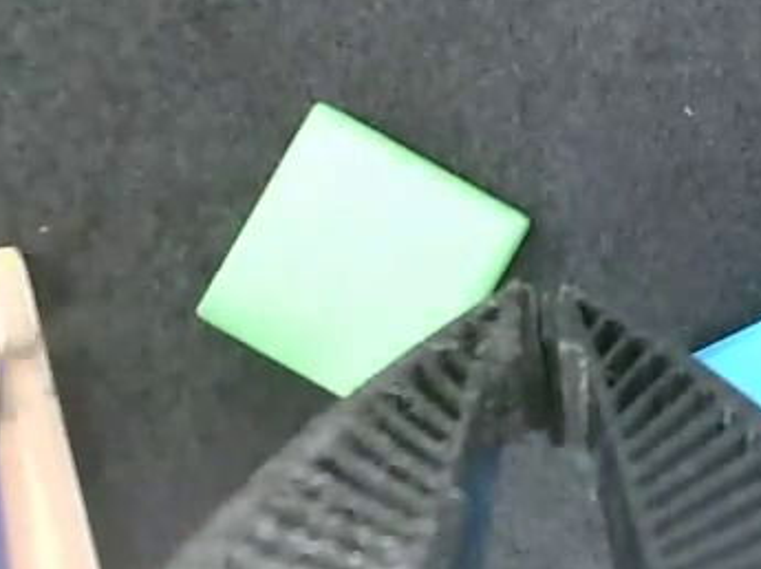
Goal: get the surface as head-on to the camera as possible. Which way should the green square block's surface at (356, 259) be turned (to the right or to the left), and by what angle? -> turn it 16° right
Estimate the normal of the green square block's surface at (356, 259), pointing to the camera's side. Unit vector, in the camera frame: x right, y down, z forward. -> (-0.25, 0.10, -0.96)
